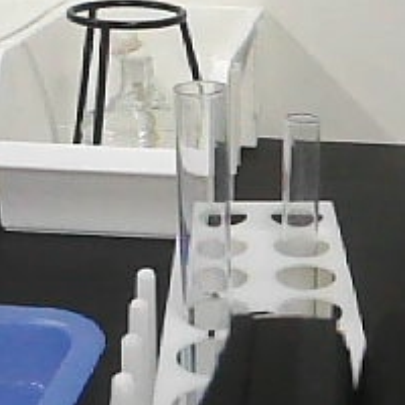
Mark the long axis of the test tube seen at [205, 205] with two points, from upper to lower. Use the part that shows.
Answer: [203, 81] and [206, 331]
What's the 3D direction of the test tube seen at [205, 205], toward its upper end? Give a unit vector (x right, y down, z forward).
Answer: (-0.02, -0.93, -0.36)
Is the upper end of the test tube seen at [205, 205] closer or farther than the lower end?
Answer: Closer
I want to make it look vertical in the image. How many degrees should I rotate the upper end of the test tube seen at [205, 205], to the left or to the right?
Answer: Turn it right by 1 degree
